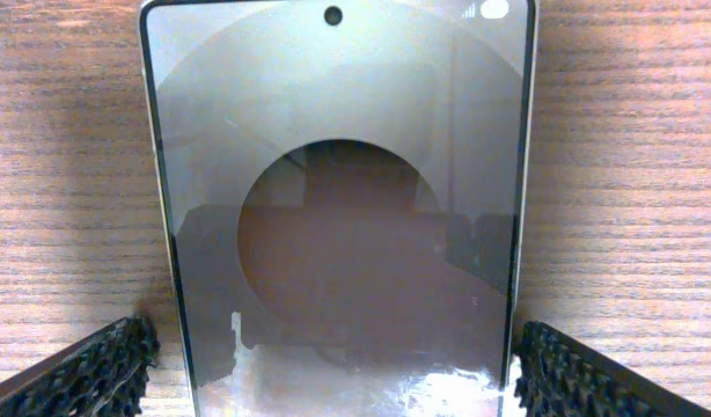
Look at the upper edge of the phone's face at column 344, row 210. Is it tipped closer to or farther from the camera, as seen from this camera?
Closer to the camera
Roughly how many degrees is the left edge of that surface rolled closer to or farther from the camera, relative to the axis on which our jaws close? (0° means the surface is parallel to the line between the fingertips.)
1° farther from the camera
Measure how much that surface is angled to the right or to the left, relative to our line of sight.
0°
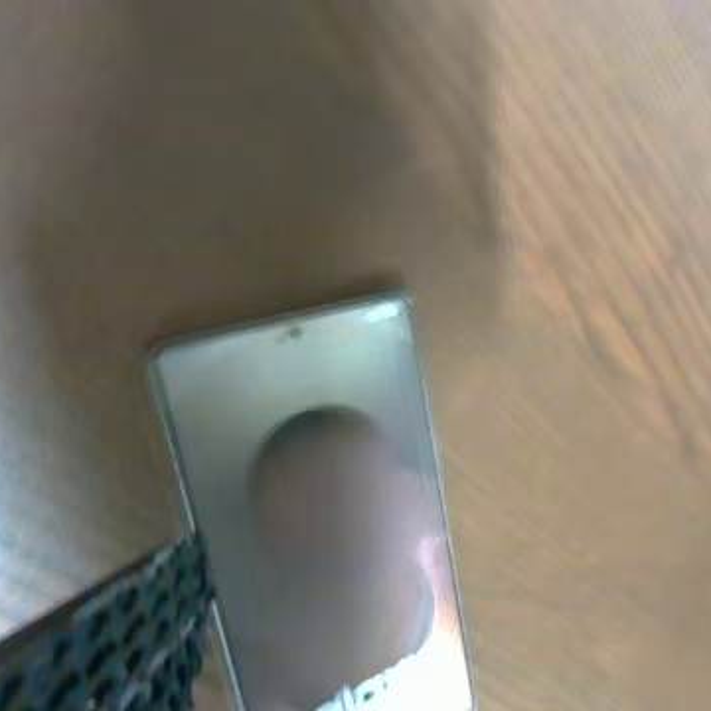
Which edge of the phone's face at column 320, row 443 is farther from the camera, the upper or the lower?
The lower edge
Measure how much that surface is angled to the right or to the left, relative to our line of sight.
22° to the right
